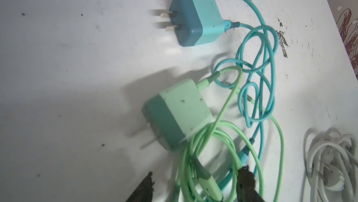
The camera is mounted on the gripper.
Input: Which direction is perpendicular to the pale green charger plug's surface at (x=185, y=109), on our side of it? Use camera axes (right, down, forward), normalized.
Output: (0.34, -0.19, -0.92)
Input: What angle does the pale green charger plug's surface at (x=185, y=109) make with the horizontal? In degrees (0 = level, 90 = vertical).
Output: 0 degrees.
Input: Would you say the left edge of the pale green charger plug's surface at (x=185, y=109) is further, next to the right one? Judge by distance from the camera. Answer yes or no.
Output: No.
